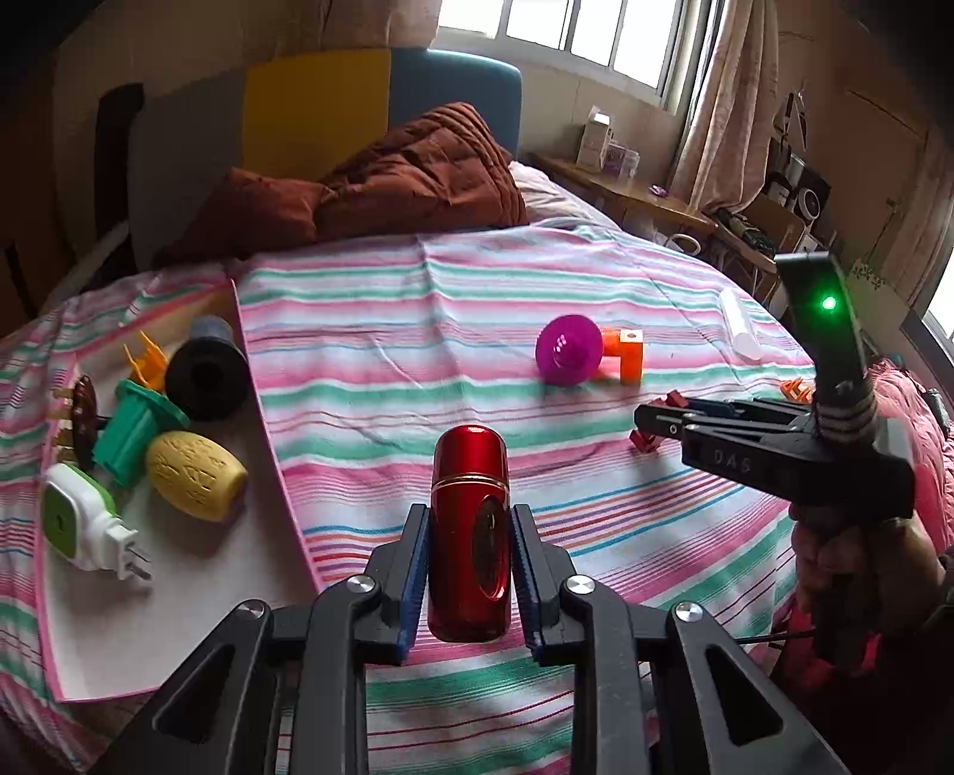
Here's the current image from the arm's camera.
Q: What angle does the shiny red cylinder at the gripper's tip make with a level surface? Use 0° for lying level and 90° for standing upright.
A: 6 degrees
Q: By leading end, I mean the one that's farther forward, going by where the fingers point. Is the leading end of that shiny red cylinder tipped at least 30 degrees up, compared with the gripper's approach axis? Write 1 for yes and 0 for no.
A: 1
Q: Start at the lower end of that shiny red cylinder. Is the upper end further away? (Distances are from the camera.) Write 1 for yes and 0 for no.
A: 1
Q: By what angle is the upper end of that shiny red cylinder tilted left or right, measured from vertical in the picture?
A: 0 degrees
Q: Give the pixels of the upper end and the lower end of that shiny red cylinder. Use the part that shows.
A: [471, 424] and [471, 642]
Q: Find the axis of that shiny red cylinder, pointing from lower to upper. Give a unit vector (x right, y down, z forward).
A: [-0.01, -0.77, 0.64]
